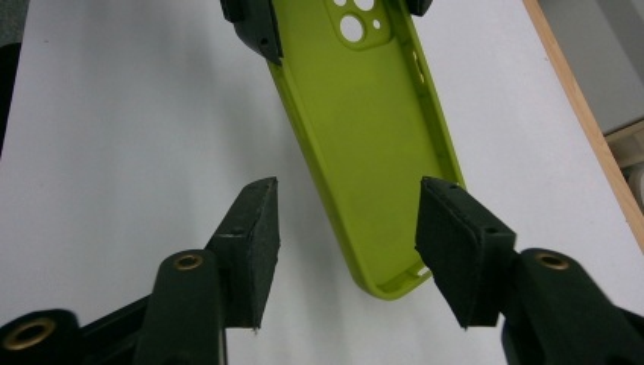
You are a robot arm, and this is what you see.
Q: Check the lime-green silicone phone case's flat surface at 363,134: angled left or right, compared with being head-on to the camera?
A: Right.
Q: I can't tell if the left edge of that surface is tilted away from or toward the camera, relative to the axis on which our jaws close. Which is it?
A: Toward.
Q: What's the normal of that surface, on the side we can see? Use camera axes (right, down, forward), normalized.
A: (0.39, -0.07, -0.92)
